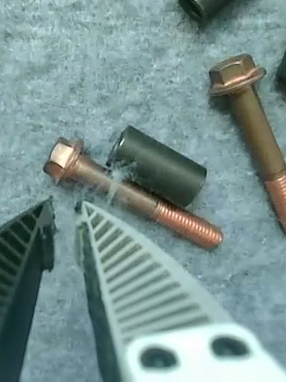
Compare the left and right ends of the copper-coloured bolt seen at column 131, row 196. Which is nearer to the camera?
The left end.
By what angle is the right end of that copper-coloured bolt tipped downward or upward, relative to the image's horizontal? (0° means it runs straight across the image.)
28 deg downward.
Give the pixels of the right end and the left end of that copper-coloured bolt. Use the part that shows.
column 220, row 242 and column 49, row 153
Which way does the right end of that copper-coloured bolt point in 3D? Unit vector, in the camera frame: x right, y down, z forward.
x=0.86, y=0.45, z=0.26
